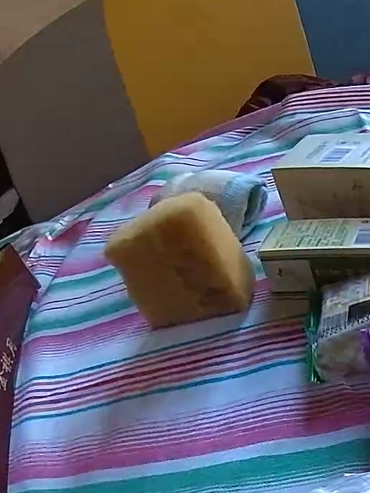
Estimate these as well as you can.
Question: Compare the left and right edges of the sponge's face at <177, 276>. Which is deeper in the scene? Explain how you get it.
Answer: Normal (right, down, forward): (-0.20, 0.57, -0.80)
Result: Left

